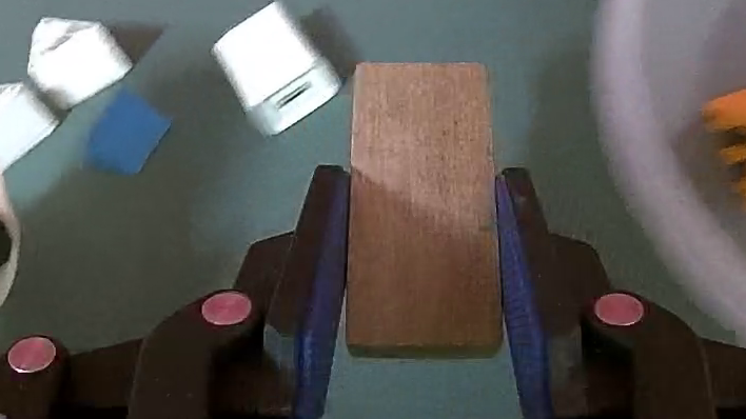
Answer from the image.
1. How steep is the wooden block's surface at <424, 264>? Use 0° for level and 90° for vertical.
24°
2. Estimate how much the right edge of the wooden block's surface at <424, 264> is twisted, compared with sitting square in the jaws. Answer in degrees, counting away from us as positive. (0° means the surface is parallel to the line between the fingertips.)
-1
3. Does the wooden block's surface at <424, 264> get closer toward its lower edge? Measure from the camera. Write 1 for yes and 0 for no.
1
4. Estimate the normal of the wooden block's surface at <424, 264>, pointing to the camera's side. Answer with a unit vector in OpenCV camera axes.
[-0.07, -0.24, -0.97]
